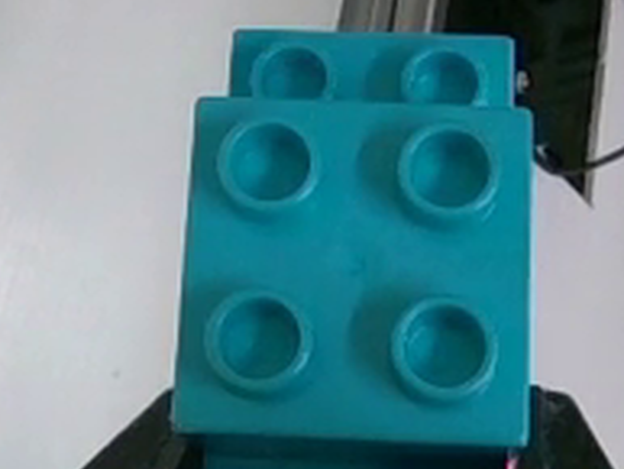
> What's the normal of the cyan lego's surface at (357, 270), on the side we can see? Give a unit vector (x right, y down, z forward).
[-0.06, -0.22, -0.97]
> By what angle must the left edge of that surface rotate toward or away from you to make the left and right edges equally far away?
turn it 2 degrees toward me
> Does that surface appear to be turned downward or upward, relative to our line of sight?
upward
